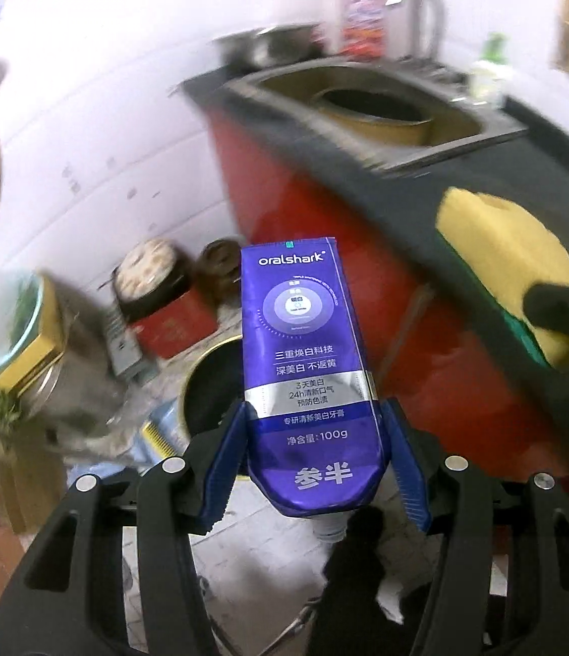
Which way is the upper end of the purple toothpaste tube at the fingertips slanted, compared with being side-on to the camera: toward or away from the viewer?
away
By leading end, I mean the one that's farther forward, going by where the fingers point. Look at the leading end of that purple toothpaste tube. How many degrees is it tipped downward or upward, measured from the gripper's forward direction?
41° up
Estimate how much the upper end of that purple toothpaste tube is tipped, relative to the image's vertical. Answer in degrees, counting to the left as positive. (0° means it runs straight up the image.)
7
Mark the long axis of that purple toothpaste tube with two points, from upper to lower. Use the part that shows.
(289, 240) and (326, 524)
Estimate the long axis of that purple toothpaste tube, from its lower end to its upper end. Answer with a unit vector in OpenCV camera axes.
x=-0.07, y=-0.83, z=0.56
